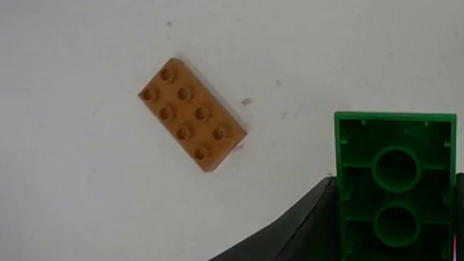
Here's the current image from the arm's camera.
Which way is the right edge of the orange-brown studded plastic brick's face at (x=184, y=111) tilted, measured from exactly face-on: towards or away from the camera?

towards

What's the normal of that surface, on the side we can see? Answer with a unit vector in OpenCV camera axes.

(-0.51, -0.03, -0.86)

